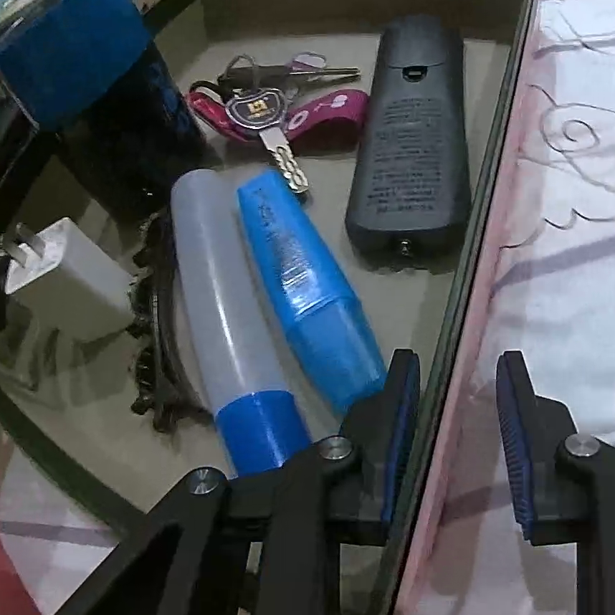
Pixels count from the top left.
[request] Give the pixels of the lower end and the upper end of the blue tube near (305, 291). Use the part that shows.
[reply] (366, 402) and (252, 177)
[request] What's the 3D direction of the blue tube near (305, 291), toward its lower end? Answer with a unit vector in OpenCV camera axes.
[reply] x=0.40, y=0.78, z=-0.49
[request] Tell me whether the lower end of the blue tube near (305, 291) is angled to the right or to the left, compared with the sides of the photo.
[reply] right
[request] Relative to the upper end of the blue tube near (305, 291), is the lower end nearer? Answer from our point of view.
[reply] yes
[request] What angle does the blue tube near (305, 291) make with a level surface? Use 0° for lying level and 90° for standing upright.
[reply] 4°
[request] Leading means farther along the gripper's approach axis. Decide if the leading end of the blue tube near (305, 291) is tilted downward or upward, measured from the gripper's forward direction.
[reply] up
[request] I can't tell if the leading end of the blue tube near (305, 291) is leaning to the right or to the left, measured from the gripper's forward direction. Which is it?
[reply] left
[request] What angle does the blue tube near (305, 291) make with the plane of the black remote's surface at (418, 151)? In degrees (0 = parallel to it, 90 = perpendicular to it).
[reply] 2°
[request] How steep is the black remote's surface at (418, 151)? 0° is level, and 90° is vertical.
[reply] 6°
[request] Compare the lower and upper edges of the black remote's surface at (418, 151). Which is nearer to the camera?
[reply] lower
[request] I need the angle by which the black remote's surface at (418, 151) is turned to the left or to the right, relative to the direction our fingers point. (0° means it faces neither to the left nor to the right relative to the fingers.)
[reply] right by 1°
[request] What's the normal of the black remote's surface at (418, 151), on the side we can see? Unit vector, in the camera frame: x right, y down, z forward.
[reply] x=-0.29, y=-0.36, z=-0.89
